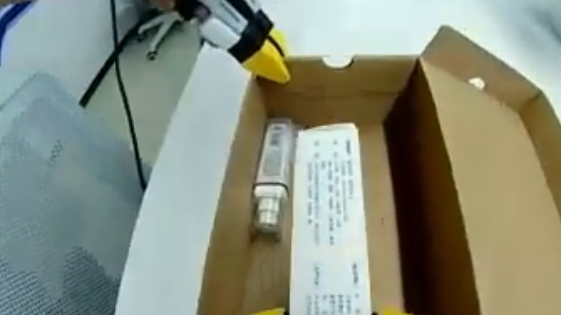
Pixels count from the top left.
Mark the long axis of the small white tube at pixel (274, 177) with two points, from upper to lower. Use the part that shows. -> (284, 119) and (264, 235)
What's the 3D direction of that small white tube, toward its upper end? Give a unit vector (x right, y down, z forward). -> x=0.14, y=-0.80, z=0.58
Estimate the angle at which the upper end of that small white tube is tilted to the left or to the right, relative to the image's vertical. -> 10 degrees right
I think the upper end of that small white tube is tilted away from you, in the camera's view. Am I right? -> yes
